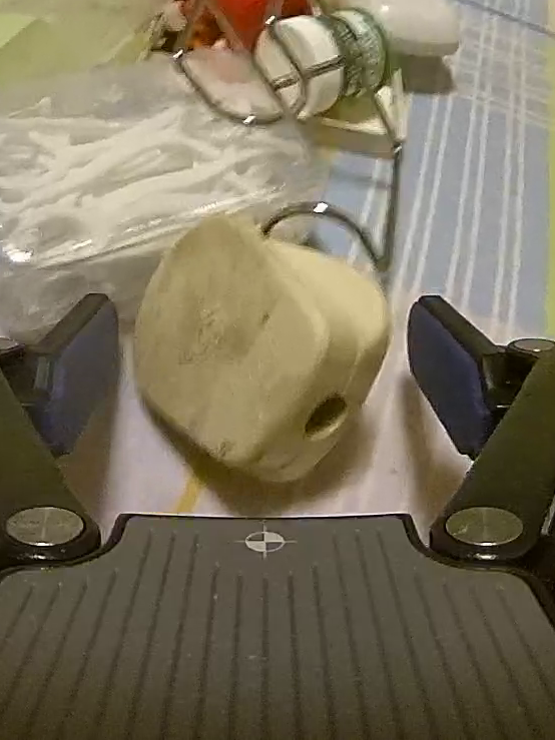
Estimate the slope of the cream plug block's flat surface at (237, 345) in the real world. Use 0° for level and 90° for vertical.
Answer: 59 degrees.
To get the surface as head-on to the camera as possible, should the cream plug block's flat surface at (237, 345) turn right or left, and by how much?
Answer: Turn it right by 44 degrees.
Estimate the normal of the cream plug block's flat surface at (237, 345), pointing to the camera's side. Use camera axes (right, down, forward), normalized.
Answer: (-0.66, -0.01, -0.75)
